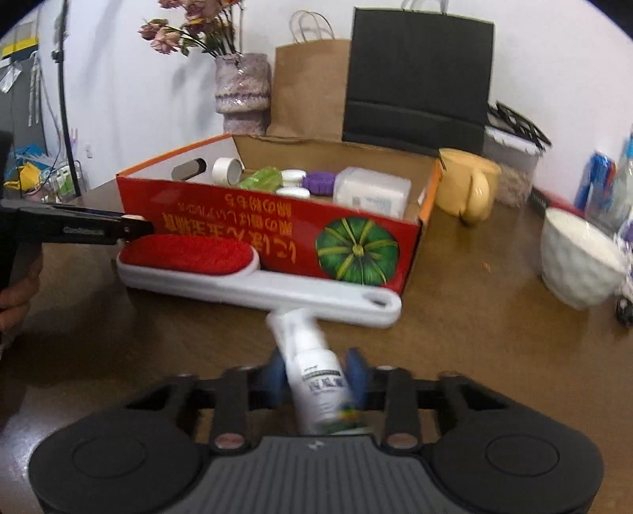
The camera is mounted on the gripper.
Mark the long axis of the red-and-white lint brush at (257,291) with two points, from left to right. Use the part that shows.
(115,274) and (401,307)
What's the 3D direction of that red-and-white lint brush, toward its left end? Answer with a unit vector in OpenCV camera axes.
[-0.99, -0.10, 0.08]
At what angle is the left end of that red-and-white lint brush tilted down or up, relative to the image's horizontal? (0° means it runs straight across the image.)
Up by 6 degrees
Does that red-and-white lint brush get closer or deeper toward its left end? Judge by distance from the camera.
Deeper
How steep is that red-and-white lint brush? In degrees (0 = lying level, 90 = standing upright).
0 degrees
